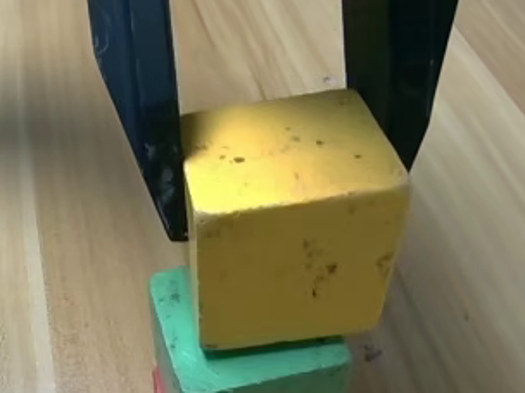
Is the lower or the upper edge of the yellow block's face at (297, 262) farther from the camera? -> The lower edge
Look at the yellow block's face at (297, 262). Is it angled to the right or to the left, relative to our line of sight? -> To the right
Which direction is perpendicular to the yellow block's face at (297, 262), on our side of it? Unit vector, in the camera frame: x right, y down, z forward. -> [0.18, 0.57, -0.80]
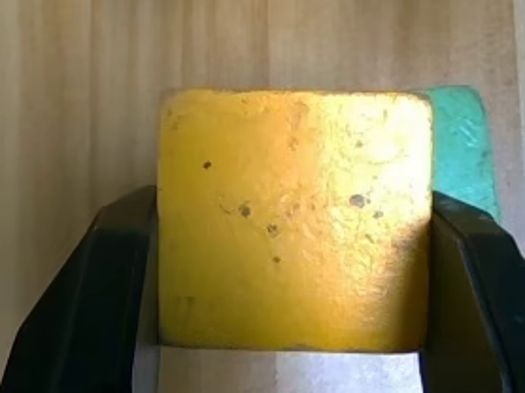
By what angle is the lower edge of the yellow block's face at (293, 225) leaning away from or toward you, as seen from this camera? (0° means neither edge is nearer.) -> 5 degrees away from me
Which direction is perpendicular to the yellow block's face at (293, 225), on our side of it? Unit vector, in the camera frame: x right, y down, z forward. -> [-0.01, 0.04, -1.00]
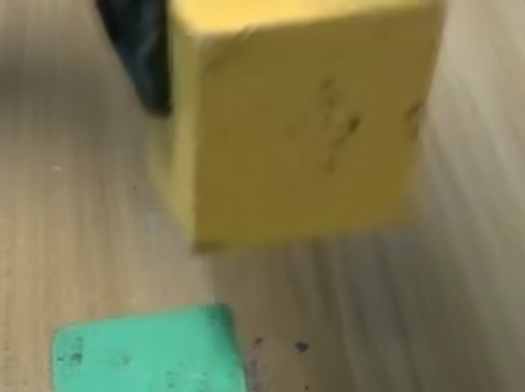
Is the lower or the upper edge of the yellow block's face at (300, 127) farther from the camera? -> The lower edge
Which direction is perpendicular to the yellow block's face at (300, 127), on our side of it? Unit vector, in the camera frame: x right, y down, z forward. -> [0.28, 0.43, -0.86]
